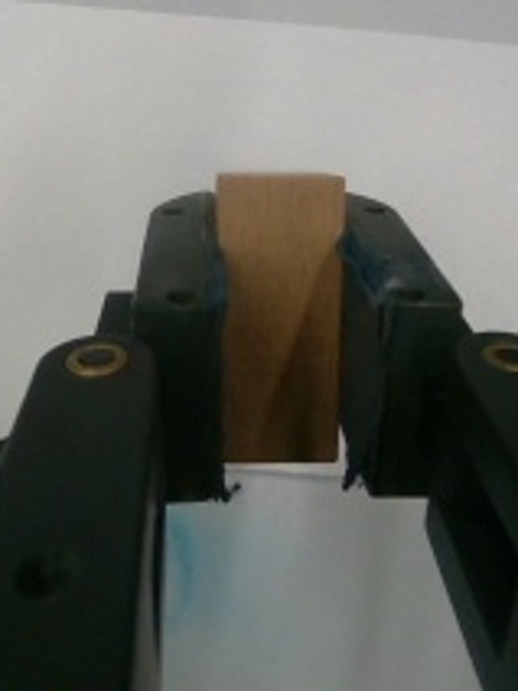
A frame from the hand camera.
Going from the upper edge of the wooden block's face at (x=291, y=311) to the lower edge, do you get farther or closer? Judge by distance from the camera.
farther
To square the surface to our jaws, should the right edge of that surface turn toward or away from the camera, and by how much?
turn it 2 degrees toward the camera
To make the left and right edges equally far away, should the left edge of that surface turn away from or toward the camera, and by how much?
turn it 7 degrees away from the camera
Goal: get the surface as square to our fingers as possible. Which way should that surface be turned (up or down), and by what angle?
turn it 6 degrees down
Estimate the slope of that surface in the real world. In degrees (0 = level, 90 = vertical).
23 degrees
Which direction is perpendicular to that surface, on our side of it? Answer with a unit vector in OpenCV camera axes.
[0.08, 0.26, -0.96]
